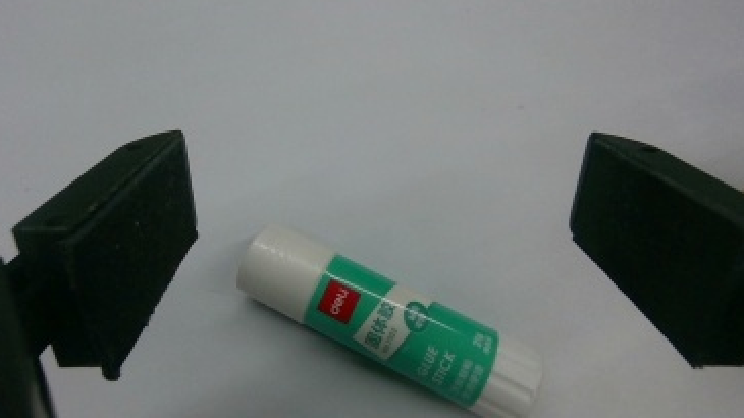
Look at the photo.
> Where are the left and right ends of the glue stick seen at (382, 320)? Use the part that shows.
(248, 248) and (534, 400)
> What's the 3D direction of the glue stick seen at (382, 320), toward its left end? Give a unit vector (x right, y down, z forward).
[-0.89, -0.43, 0.12]
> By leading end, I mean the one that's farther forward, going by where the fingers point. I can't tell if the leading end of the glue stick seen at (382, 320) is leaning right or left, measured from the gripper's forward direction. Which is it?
left
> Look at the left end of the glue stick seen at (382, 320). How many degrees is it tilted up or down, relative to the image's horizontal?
up by 28 degrees
